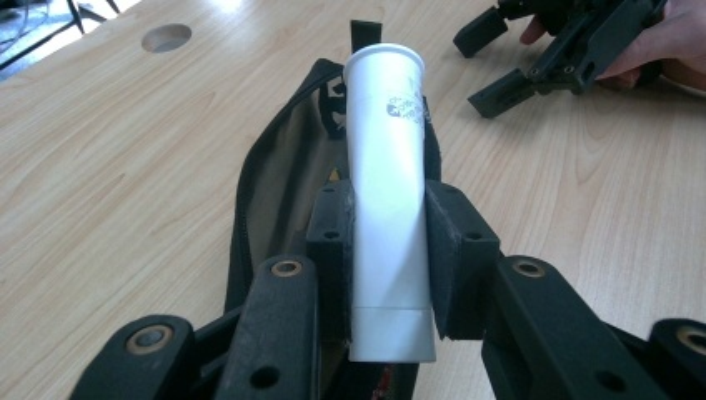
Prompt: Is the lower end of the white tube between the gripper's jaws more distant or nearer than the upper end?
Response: Nearer

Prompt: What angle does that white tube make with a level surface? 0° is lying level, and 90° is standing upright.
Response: 14 deg

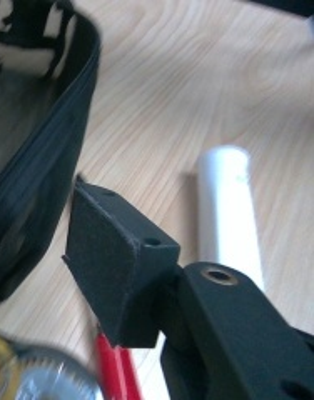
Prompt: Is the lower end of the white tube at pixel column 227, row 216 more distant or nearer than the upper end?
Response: Nearer

